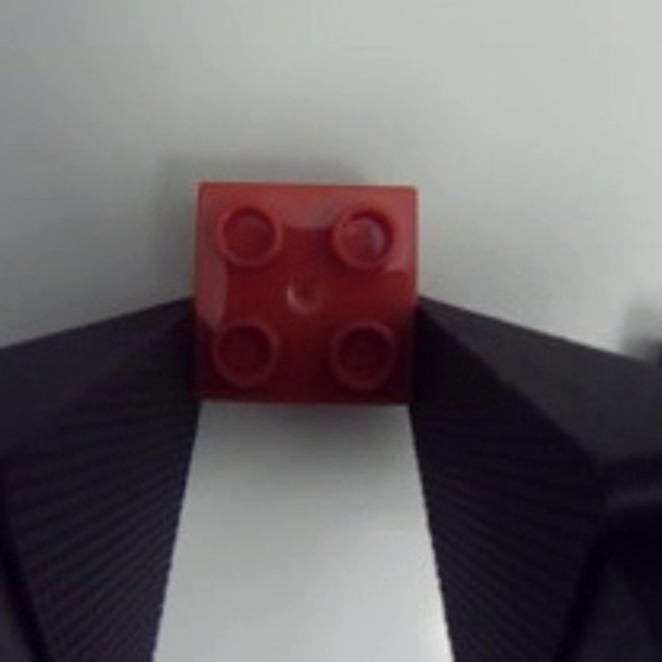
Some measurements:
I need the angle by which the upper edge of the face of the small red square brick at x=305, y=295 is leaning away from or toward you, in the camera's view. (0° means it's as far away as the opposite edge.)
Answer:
6° toward
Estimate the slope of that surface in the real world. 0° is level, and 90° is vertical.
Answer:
7°
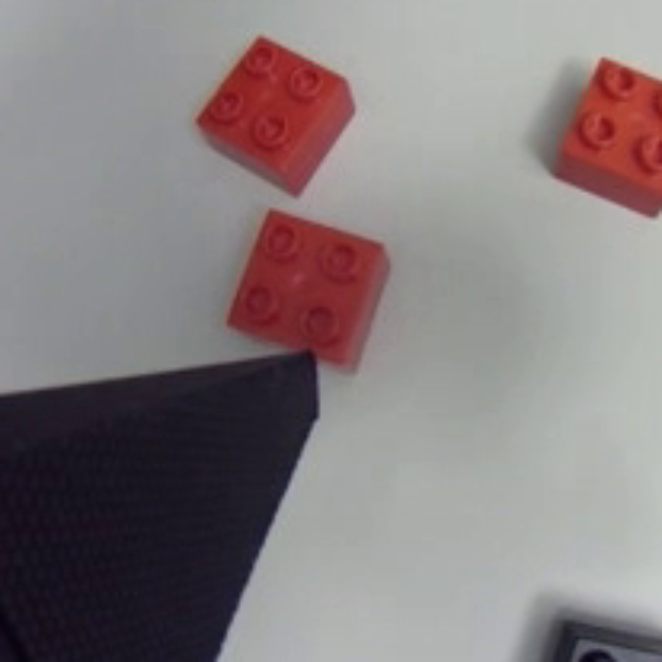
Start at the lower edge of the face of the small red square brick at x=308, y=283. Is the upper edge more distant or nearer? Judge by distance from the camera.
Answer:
more distant
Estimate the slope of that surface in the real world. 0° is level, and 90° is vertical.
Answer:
1°
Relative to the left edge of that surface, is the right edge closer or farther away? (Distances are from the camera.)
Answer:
closer
